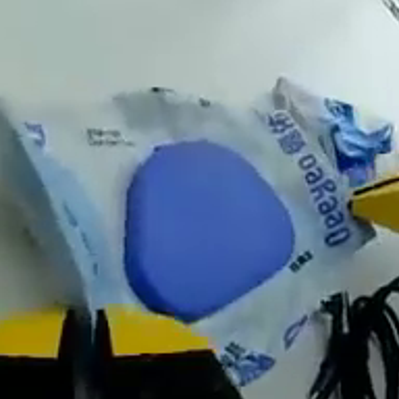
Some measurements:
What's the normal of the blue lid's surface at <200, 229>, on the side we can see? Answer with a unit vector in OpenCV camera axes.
x=0.72, y=-0.33, z=-0.61
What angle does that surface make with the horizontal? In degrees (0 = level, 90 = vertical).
6 degrees
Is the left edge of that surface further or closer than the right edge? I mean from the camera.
Closer
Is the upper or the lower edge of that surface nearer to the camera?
Lower
